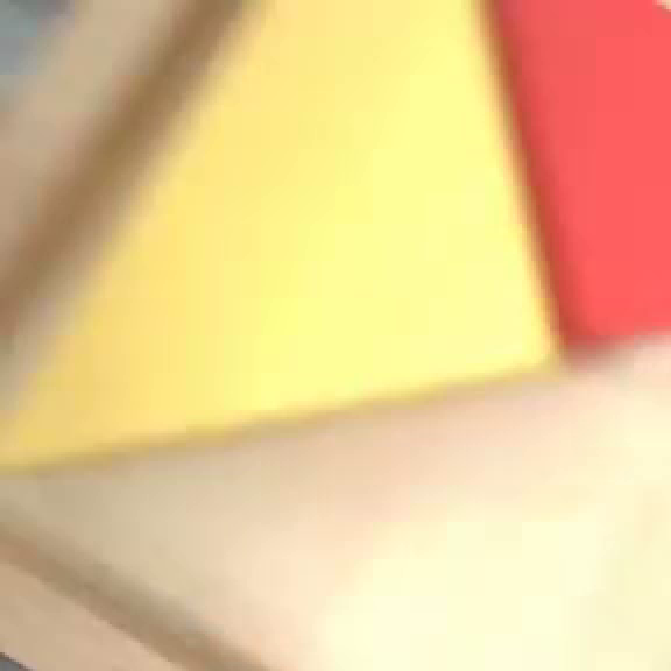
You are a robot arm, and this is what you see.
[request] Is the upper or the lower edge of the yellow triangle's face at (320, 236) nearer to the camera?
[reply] lower
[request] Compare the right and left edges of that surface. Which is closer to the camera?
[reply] right
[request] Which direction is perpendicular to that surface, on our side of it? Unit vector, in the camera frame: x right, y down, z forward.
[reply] [-0.35, -0.19, -0.92]
